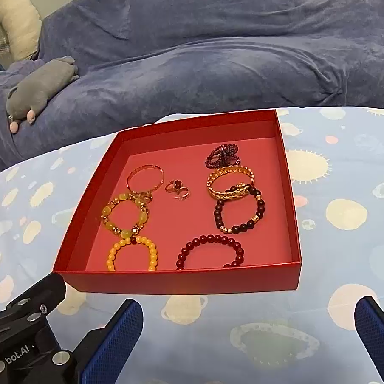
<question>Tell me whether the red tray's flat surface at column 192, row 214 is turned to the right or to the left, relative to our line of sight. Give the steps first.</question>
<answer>Normal (right, down, forward): x=-0.25, y=-0.70, z=-0.67
Result: Left.</answer>
